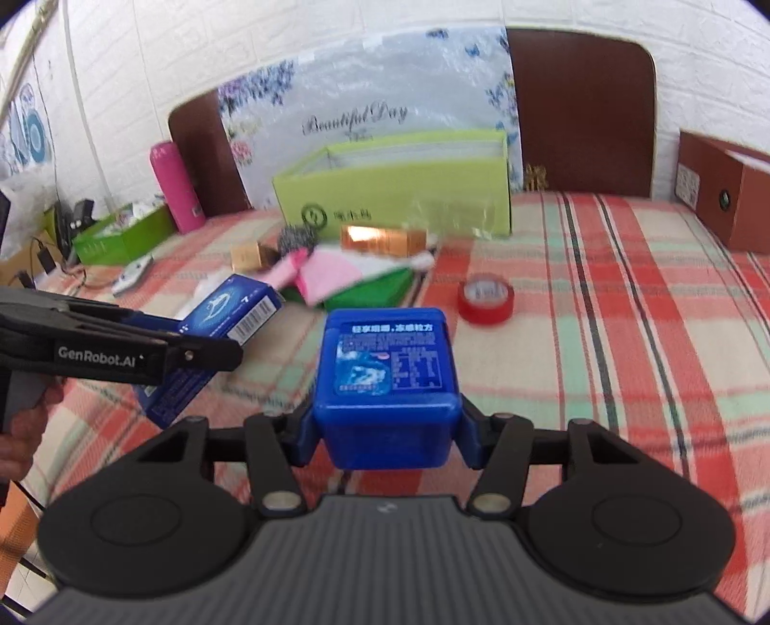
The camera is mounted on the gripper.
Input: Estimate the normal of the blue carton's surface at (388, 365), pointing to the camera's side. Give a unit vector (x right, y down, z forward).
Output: (-0.02, -0.74, -0.67)
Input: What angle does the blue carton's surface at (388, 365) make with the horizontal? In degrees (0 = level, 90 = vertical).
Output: 9 degrees
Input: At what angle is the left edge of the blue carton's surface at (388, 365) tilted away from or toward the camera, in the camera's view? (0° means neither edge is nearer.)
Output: 1 degree away from the camera
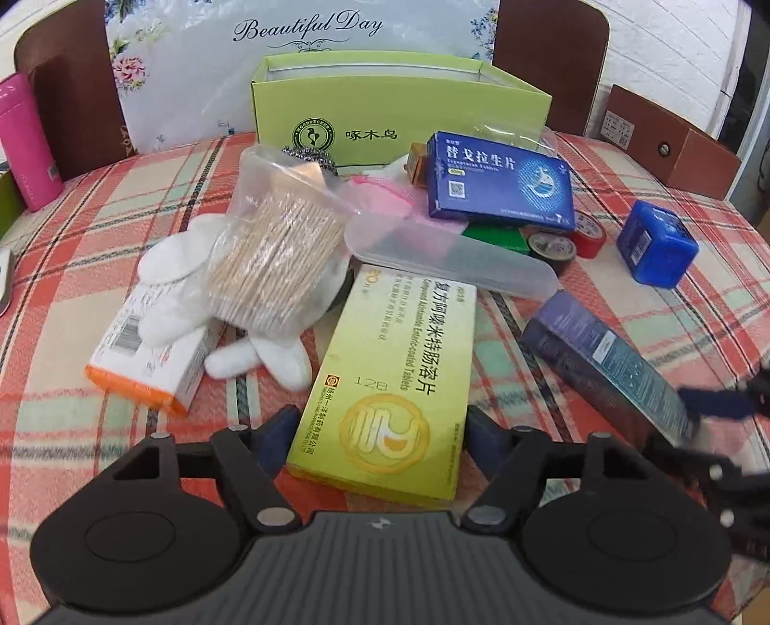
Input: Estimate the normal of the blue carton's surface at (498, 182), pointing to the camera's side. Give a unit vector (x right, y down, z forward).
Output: (0.19, -0.02, -0.98)
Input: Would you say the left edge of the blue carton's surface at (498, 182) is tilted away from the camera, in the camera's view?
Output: no
